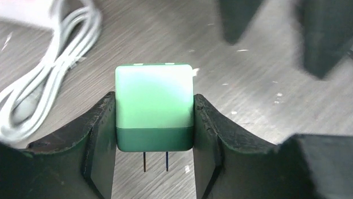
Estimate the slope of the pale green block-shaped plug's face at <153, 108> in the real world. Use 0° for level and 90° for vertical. 23 deg
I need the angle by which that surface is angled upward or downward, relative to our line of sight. 11 deg downward
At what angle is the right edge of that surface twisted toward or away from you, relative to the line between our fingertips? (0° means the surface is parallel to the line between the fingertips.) 1 deg toward me
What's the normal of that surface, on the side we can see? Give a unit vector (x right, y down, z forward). [0.06, 0.16, -0.99]
